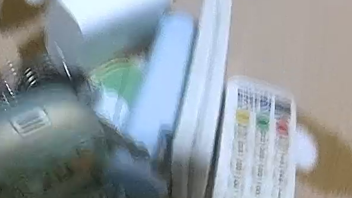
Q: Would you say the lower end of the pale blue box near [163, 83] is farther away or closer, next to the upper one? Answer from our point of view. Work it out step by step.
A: Ends: lower [141, 154]; upper [182, 12]
Axis, upper to lower (right, down, forward): (-0.20, 0.75, -0.64)
Result: closer
